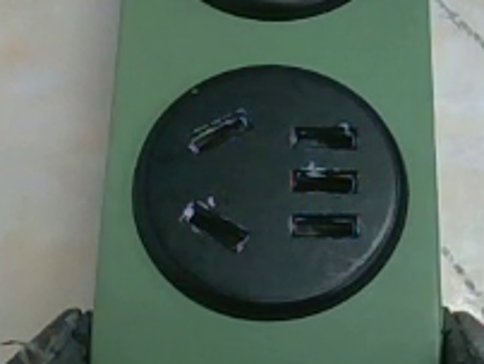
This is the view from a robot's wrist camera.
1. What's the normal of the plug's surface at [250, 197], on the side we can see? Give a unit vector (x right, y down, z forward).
[-0.01, -0.41, -0.91]
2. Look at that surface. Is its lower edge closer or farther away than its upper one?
closer
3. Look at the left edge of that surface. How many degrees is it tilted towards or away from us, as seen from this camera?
0 degrees
